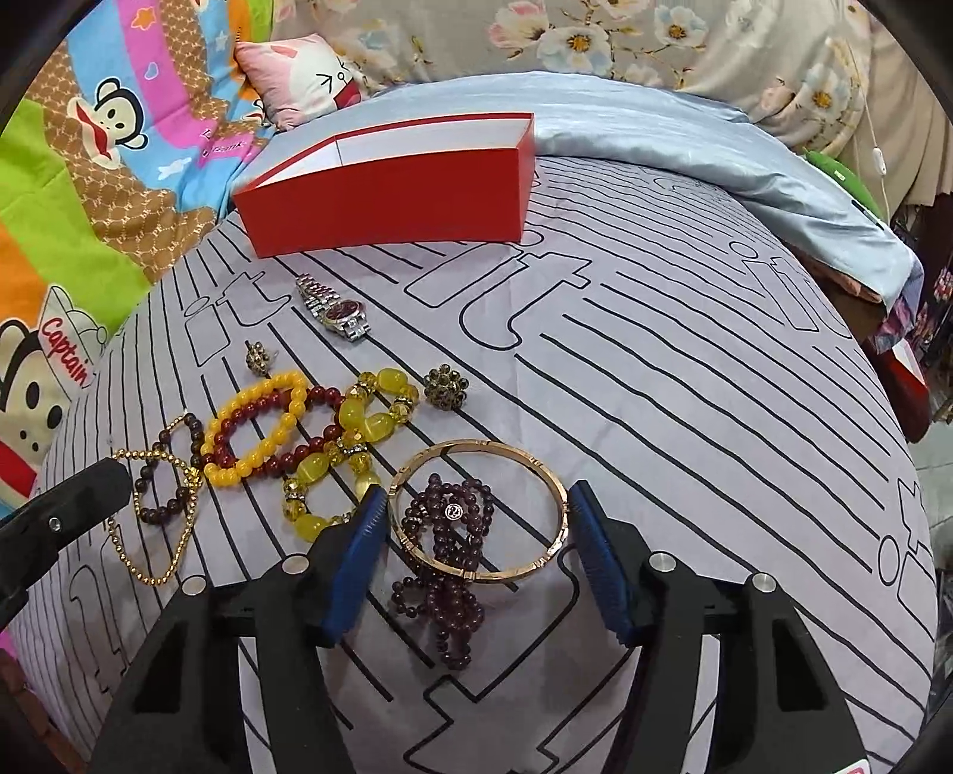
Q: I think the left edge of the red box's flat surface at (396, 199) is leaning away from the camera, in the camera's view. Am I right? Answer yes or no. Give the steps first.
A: Normal (right, down, forward): [-0.11, 0.79, -0.61]
Result: yes
